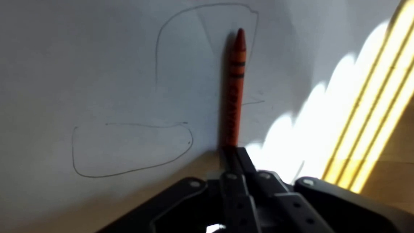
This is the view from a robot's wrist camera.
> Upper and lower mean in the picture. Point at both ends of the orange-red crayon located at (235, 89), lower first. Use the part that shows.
(230, 145) and (241, 28)
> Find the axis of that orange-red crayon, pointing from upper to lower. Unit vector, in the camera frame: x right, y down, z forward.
x=-0.04, y=0.93, z=0.35
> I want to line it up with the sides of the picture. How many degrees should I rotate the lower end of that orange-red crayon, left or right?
turn it right by 5 deg
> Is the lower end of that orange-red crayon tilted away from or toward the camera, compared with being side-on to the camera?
away from the camera
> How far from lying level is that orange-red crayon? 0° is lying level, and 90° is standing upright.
1 deg
